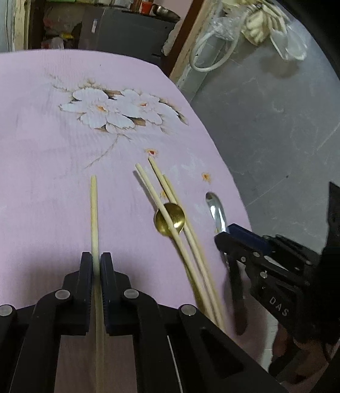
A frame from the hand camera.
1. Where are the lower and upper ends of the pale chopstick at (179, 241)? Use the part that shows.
(212, 322) and (135, 164)
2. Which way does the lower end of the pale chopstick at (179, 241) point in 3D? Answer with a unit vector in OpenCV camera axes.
x=0.50, y=0.85, z=-0.16
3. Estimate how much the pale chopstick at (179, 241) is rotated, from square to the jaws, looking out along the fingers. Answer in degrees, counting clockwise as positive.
-29
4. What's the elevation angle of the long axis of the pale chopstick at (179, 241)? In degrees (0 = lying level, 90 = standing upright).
3°.
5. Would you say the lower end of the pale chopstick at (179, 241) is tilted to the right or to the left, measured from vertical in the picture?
To the right.
